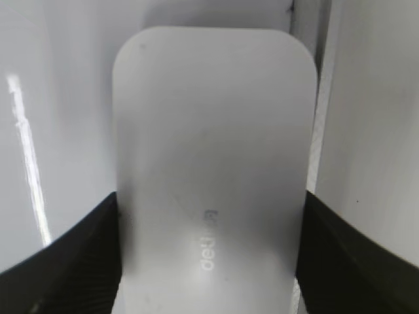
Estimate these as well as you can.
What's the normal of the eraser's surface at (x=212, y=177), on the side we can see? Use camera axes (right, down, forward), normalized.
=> (-0.02, 0.24, -0.97)
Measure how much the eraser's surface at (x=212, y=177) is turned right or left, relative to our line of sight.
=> 1 degree left.
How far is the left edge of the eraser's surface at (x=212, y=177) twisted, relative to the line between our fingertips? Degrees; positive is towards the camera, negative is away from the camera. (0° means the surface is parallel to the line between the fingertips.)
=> -2
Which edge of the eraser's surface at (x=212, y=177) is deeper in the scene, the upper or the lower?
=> The lower edge.
